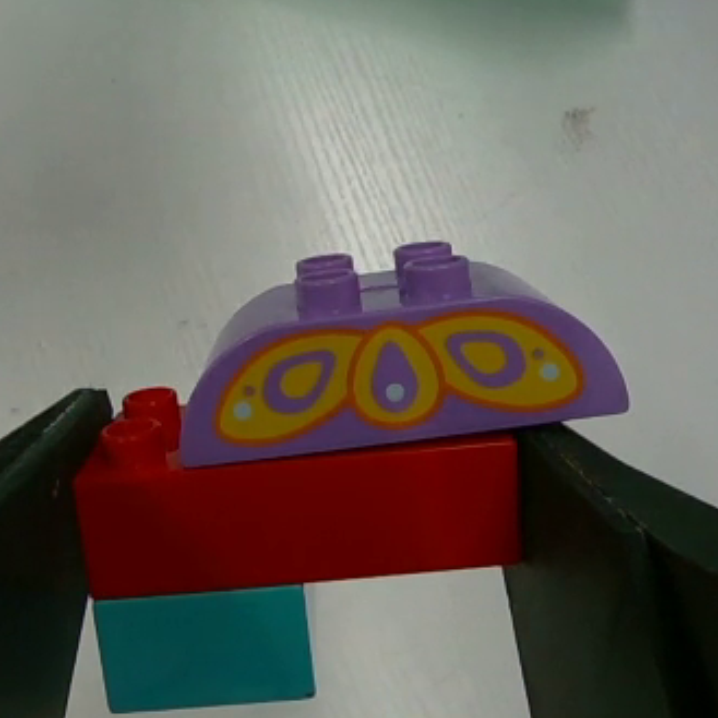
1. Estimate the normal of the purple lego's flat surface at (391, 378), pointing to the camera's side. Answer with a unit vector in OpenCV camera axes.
[0.05, 0.23, -0.97]
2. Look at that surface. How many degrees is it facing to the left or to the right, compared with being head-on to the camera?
5° to the right
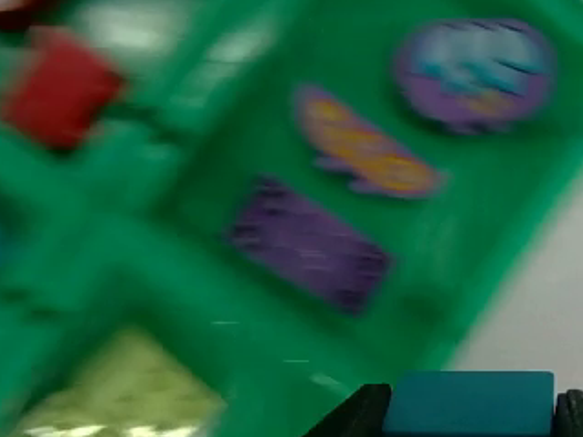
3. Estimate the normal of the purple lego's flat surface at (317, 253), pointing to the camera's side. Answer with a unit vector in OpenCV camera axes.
[0.11, 0.01, -0.99]
